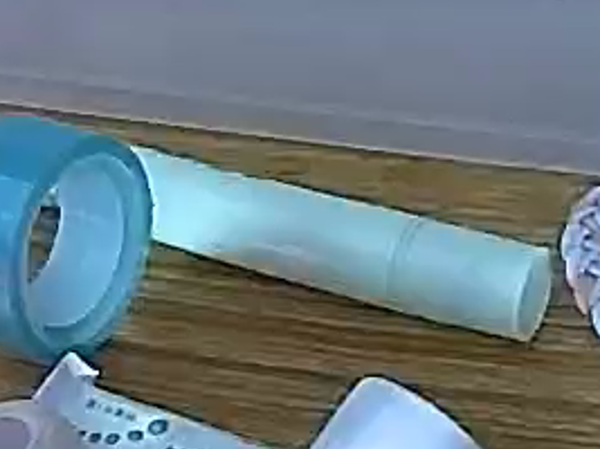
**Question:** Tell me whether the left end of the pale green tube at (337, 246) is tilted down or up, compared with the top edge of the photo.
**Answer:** Up.

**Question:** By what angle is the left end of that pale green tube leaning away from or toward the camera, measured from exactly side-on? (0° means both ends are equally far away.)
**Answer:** 26° away.

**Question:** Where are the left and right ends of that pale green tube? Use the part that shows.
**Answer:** (123, 187) and (552, 301)

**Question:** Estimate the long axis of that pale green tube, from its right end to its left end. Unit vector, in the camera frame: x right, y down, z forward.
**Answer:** x=-0.86, y=-0.22, z=0.46

